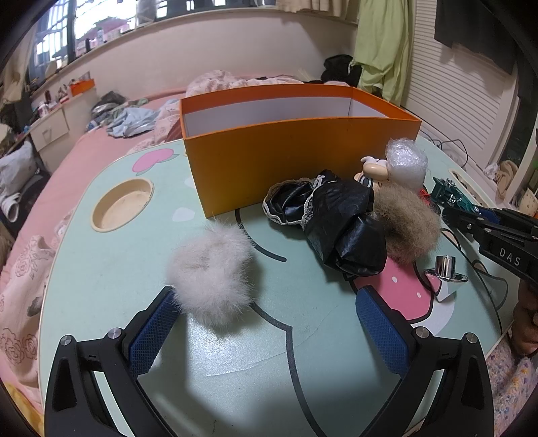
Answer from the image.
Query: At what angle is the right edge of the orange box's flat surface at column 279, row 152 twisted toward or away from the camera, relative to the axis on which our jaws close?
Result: 22° away from the camera
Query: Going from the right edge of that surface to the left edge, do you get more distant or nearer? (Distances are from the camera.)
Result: nearer
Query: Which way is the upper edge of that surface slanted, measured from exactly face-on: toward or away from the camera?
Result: toward the camera
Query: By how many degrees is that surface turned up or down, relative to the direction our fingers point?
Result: 37° down
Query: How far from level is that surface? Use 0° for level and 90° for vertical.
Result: 87°
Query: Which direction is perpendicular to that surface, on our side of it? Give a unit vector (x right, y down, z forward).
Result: [0.37, 0.71, -0.60]
